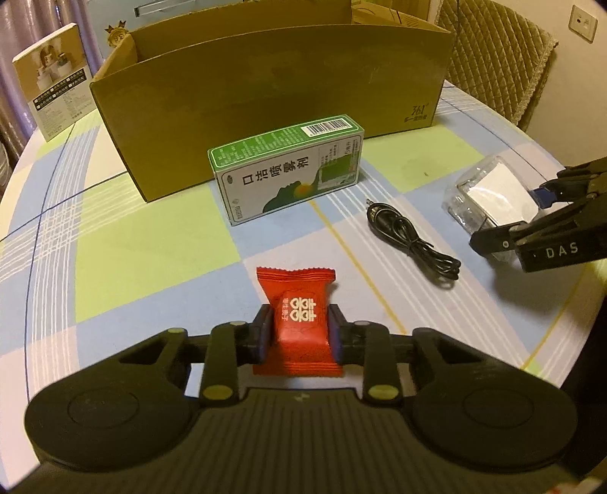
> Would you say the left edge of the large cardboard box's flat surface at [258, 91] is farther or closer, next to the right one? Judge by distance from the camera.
Closer
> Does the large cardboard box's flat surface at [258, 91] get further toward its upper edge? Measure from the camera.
No
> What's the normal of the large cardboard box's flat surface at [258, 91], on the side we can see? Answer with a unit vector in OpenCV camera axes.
(0.39, 0.78, -0.49)
